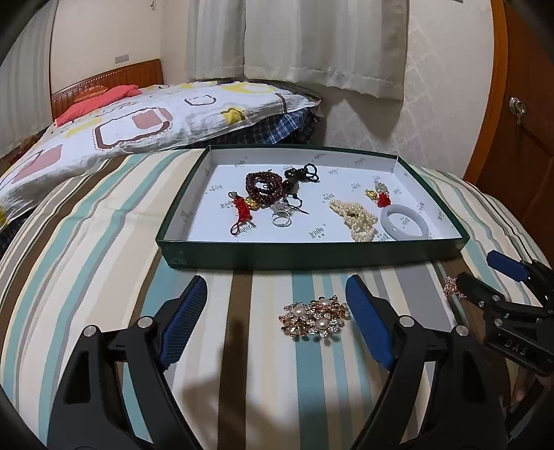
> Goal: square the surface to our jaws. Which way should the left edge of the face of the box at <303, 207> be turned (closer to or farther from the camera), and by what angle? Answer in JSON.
{"turn": "farther", "degrees": 2}
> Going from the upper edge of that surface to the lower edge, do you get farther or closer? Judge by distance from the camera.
closer
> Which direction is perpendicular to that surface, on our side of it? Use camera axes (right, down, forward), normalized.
[0.05, -0.74, -0.67]
